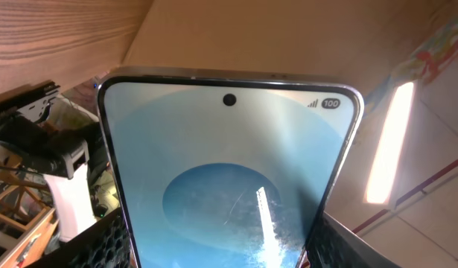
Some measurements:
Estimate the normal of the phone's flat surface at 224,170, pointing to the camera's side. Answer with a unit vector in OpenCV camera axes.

[0.02, 0.45, -0.89]

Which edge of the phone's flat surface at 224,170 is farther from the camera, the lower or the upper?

The lower edge

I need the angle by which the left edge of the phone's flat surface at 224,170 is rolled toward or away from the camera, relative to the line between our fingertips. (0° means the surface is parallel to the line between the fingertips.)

0°

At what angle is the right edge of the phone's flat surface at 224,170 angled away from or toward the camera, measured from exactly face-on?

0°

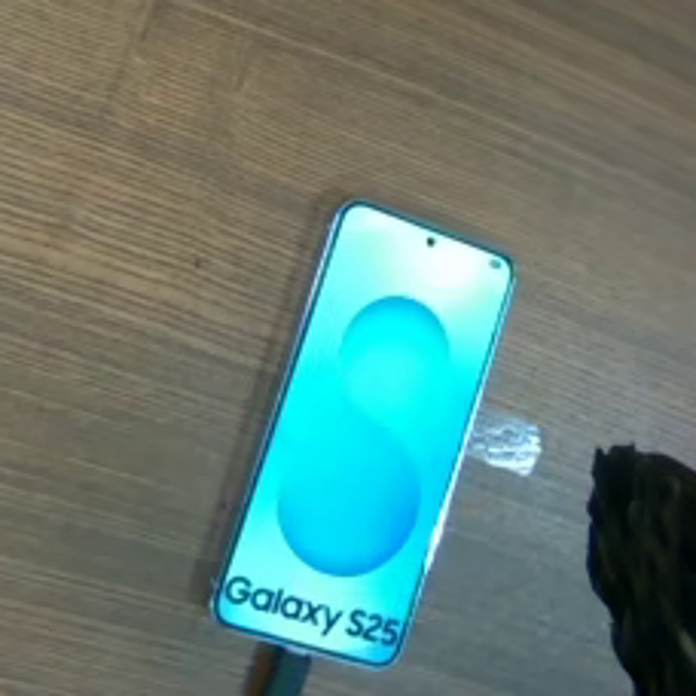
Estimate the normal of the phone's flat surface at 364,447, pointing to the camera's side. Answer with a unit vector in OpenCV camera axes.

[0.39, 0.14, -0.91]

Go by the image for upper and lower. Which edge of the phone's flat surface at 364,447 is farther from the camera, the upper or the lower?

The lower edge

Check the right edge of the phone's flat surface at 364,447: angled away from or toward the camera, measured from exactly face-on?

Away from the camera

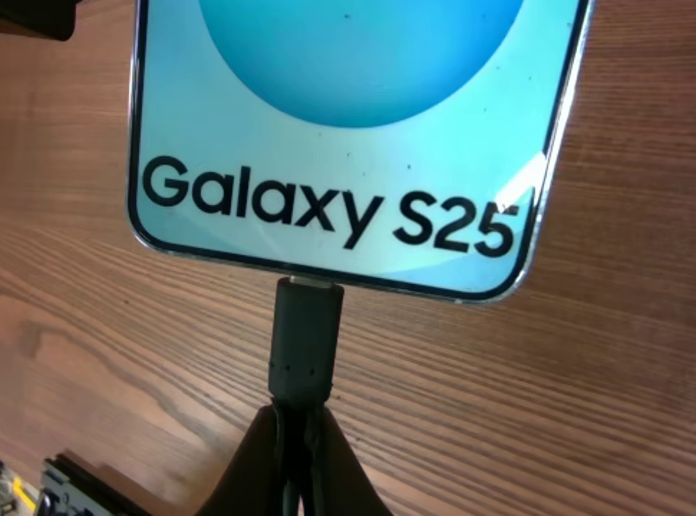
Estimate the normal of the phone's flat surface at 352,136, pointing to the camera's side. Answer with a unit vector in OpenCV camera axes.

[-0.06, 0.18, -0.98]

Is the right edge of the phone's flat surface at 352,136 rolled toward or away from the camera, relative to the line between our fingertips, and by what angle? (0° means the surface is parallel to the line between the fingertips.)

9° toward the camera

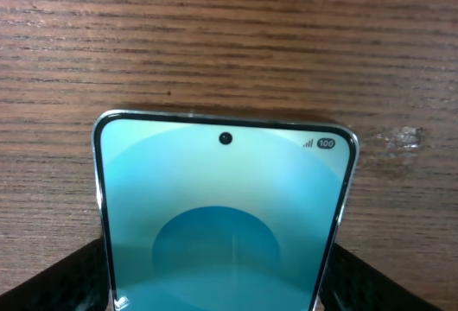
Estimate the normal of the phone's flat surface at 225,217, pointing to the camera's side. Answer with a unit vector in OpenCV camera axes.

[0.06, 0.33, -0.94]

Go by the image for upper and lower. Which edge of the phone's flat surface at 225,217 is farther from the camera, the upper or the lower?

The lower edge

